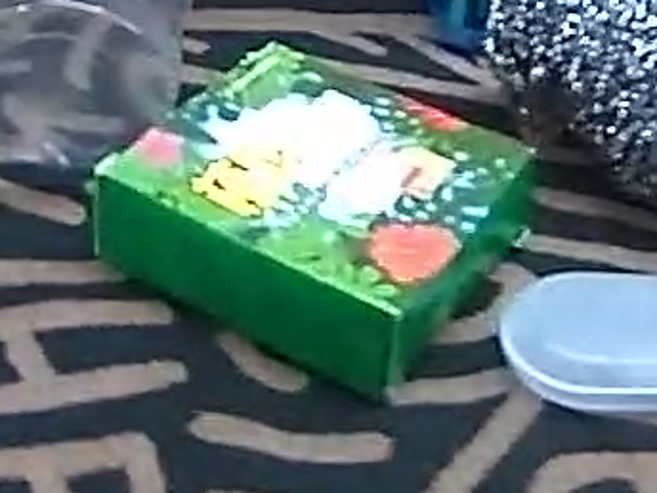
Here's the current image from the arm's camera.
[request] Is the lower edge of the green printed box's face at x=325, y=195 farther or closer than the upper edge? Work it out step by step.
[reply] Normal (right, down, forward): x=0.14, y=-0.76, z=-0.64
Result: closer
